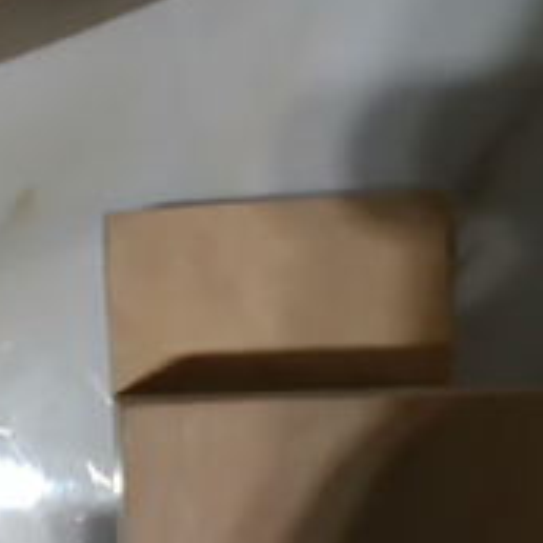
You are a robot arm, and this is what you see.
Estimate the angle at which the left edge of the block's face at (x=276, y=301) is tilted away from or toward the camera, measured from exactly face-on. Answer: 4 degrees toward
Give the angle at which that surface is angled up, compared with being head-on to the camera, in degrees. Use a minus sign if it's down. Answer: 3
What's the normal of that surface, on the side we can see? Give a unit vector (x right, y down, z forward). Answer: [0.07, -0.08, -0.99]
